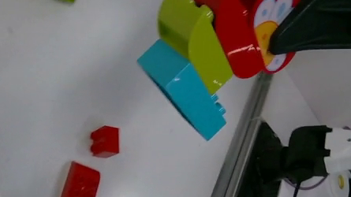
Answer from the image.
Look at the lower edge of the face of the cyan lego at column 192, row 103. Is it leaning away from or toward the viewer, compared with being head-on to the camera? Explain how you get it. Normal (right, down, forward): x=0.46, y=0.44, z=-0.77
Result: away from the viewer
